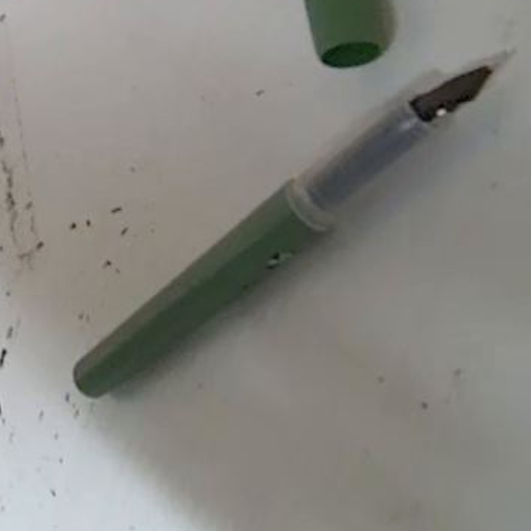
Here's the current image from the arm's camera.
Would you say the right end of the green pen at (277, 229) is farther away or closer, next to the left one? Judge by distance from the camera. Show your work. Ends: right (497, 47); left (79, 392)
Axis, left to right (right, down, forward): (0.67, -0.54, -0.51)
Result: closer
